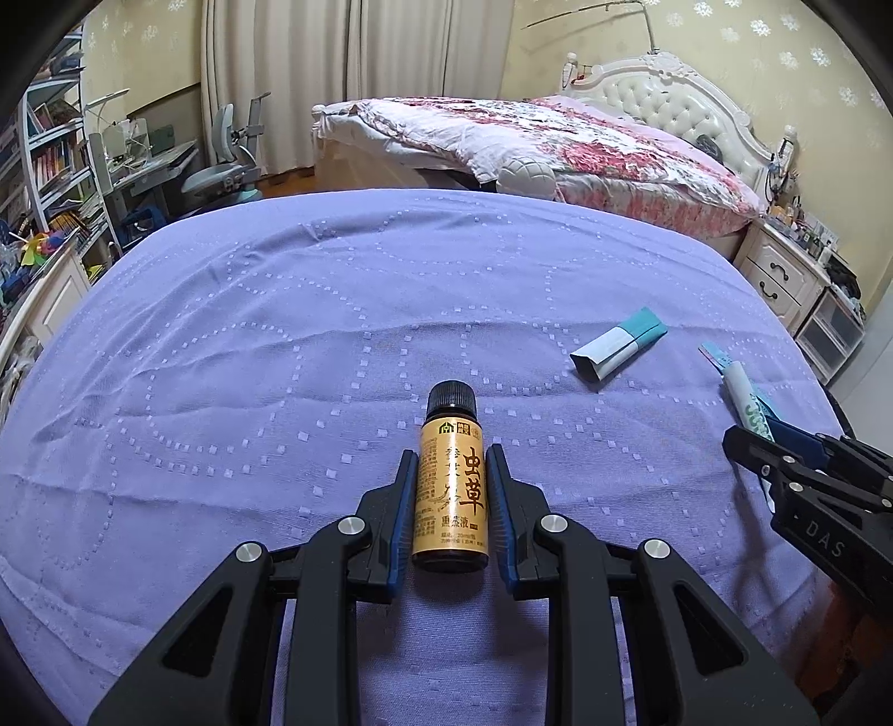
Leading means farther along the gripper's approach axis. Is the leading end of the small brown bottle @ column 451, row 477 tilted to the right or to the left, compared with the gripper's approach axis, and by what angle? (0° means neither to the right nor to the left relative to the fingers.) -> Right by 2 deg.
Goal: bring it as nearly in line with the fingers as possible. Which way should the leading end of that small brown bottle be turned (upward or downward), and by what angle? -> Turn it down by 29 deg.
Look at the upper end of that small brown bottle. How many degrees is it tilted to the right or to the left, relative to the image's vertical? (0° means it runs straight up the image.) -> Right by 2 deg.
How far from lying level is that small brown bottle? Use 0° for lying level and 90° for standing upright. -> 5 deg.
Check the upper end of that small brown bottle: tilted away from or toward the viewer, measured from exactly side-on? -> Away.
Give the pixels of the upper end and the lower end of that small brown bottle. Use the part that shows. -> column 454, row 381 and column 448, row 572
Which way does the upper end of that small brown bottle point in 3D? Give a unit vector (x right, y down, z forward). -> x=0.03, y=-0.68, z=0.74
